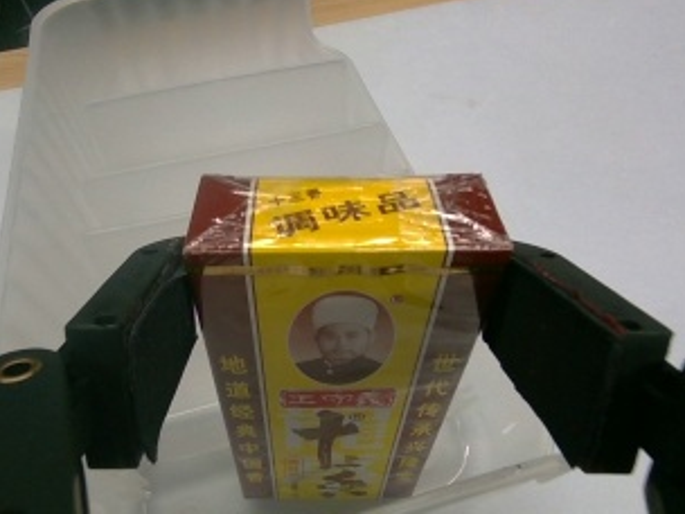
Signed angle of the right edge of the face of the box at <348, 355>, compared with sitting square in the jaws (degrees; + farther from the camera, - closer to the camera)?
0

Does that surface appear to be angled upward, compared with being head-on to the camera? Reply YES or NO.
NO

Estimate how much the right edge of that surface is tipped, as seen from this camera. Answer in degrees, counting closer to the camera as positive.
-8

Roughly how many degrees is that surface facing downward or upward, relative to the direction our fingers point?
Downward by 20°.

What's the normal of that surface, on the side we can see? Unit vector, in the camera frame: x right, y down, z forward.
(0.09, 0.64, -0.77)

